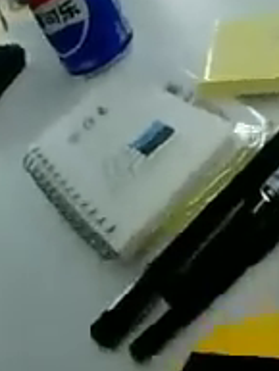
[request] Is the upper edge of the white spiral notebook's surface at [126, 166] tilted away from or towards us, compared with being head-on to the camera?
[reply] away
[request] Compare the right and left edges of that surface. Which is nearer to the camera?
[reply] right
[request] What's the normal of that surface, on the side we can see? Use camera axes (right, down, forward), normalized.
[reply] x=-0.44, y=-0.56, z=-0.70
